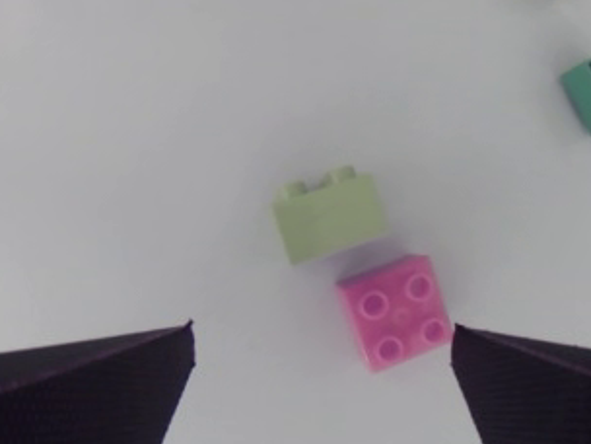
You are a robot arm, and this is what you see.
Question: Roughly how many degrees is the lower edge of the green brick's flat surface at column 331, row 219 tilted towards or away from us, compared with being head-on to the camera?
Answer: 2° towards

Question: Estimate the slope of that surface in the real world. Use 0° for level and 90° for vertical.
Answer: 0°

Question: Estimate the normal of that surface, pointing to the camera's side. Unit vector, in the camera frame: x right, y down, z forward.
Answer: [0.04, -0.04, -1.00]

